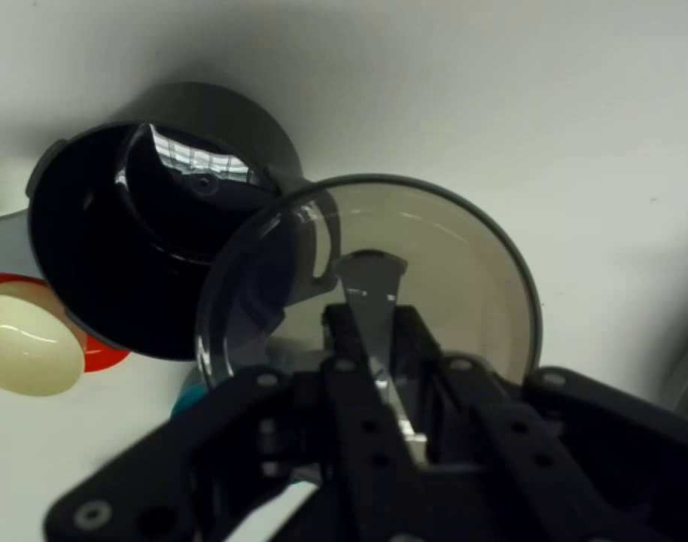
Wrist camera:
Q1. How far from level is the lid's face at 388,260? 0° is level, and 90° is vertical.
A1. 27 degrees.

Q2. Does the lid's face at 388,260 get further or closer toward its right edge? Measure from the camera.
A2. Further.

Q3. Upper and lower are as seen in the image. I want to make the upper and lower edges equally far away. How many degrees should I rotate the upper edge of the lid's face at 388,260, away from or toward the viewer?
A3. Turn it away from the viewer by 6 degrees.

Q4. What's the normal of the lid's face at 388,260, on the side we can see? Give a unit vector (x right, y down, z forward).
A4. x=0.09, y=0.12, z=-0.99

